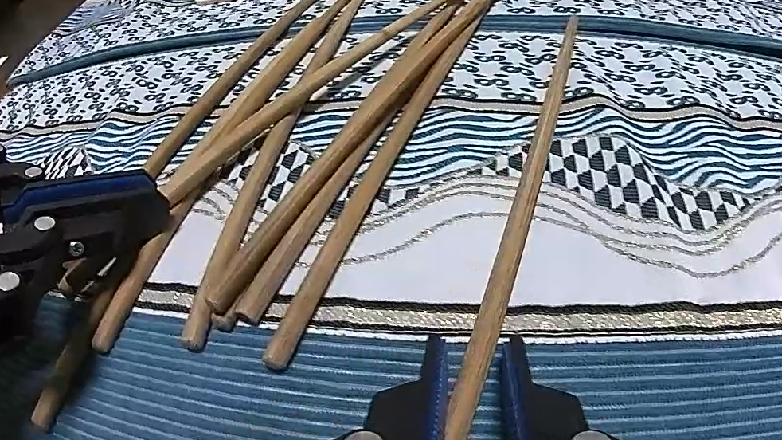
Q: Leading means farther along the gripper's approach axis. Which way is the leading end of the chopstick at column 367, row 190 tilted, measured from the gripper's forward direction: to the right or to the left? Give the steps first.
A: Ends: upper column 474, row 17; lower column 271, row 368
Axis, lower to upper (right, down, forward): (0.38, -0.74, 0.55)
Fingers: (0.15, -0.24, 0.96)
Result: To the right
